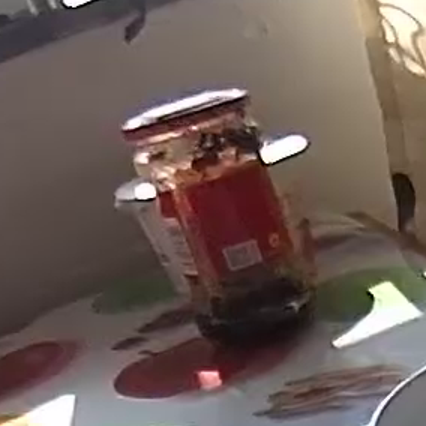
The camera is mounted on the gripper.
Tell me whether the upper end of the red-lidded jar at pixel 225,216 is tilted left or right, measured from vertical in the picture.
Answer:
Left
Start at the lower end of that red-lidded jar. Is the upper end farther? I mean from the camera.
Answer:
No
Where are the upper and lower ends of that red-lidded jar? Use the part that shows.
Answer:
179,99 and 269,336
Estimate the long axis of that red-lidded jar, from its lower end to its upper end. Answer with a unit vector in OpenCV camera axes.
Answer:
(-0.32, -0.93, -0.20)
